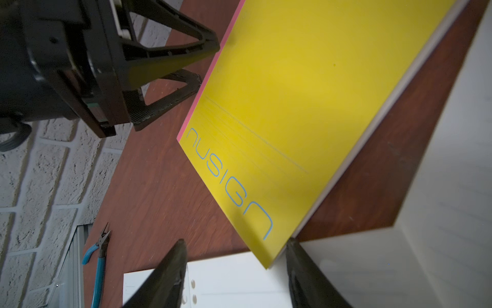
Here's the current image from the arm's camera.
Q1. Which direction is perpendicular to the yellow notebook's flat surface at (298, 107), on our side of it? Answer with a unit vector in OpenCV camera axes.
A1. [-0.61, -0.17, -0.78]

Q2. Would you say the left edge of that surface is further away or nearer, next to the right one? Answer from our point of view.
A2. Further away.

